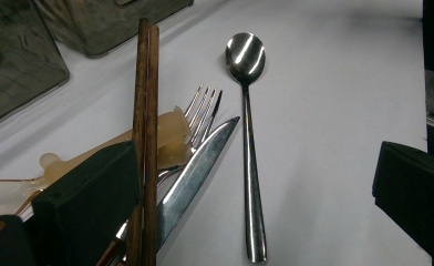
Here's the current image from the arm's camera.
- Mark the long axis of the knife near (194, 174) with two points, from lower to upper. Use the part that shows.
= (149, 243) and (234, 114)
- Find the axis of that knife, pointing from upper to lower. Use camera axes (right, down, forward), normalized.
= x=-0.45, y=0.67, z=-0.58
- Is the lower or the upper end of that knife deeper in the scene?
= the upper end
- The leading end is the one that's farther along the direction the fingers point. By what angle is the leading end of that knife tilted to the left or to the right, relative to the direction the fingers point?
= 28 deg to the right
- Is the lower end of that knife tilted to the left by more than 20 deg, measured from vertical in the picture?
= yes
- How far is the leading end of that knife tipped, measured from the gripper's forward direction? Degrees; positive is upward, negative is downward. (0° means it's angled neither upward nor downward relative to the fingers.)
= 30
